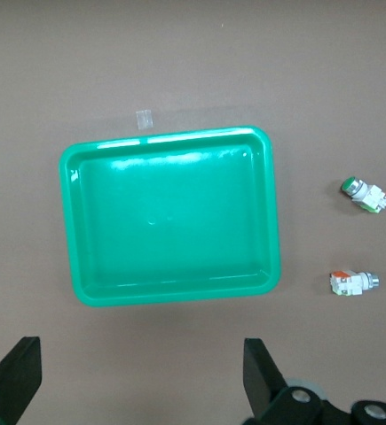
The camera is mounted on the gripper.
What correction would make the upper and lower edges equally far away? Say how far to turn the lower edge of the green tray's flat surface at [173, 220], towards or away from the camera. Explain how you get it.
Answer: Normal (right, down, forward): x=0.02, y=0.08, z=-1.00
Result: Turn it towards the camera by 6°
